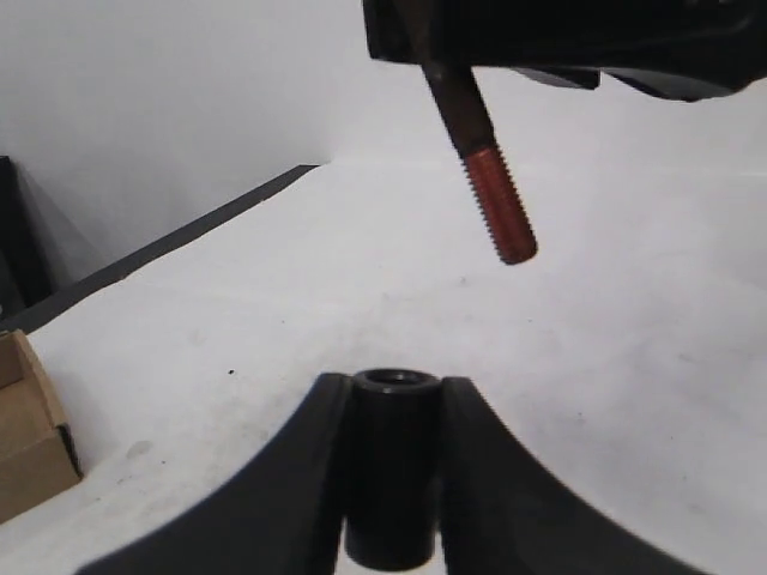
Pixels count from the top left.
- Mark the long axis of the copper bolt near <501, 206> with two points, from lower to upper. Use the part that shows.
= <522, 262> and <480, 150>
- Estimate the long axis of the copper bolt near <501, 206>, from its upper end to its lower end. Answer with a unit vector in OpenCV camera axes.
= [0.39, 0.88, 0.27]
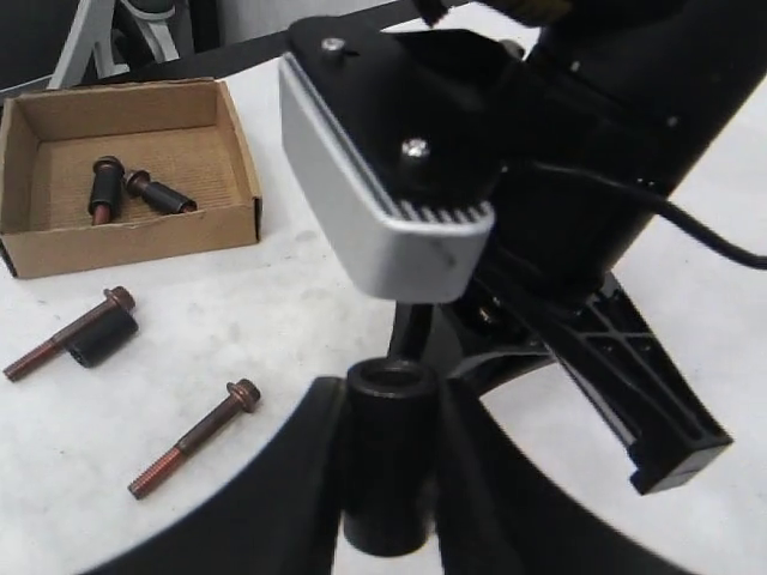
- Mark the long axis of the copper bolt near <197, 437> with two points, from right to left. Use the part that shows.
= <254, 386> and <133, 495>
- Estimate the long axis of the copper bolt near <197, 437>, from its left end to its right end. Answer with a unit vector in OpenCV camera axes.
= [0.63, -0.59, 0.51]
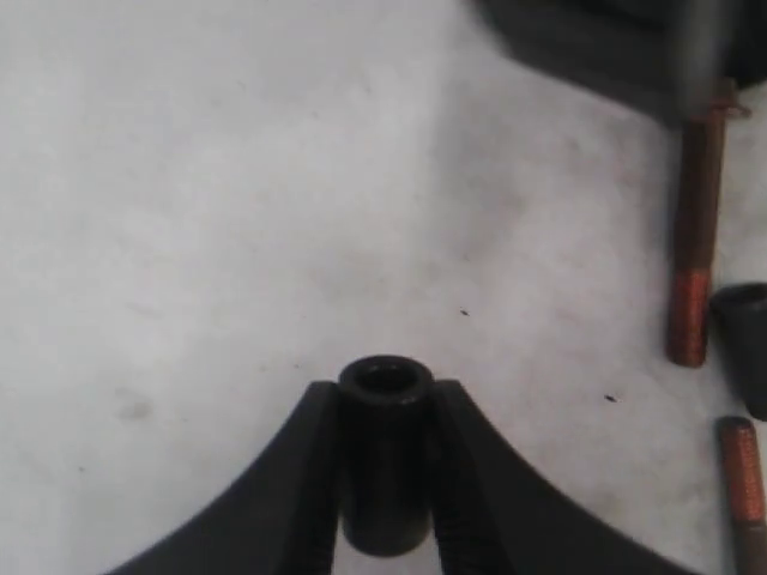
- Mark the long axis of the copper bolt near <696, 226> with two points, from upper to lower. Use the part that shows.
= <707, 81> and <685, 366>
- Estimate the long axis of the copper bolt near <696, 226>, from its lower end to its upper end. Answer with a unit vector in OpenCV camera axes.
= [-0.01, -0.98, -0.20]
